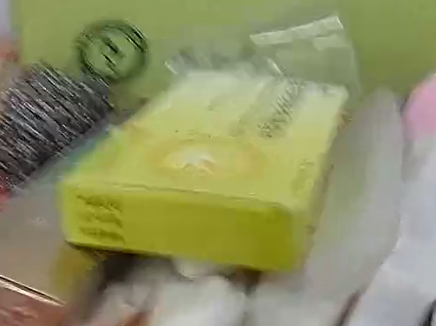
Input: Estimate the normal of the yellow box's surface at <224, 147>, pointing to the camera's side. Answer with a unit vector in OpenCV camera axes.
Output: (0.02, -0.92, -0.40)
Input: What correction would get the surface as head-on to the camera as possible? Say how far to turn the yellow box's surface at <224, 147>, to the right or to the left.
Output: turn it left by 4°
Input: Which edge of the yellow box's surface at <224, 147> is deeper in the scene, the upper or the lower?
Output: upper
